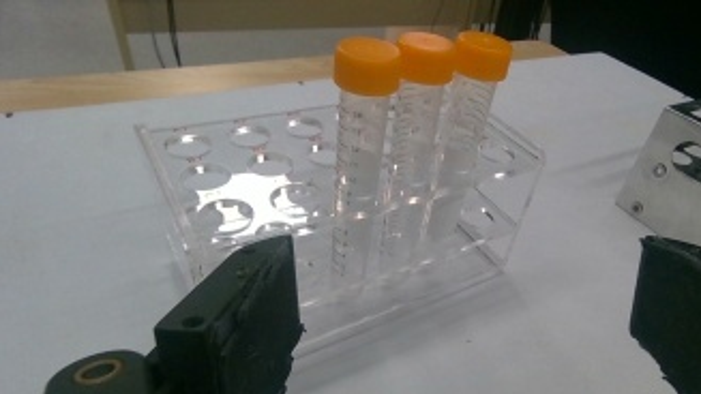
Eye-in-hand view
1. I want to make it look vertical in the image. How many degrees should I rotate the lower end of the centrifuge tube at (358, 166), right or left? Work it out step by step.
Ends: lower (348, 284); upper (369, 37)
Result: Turn it right by 5°
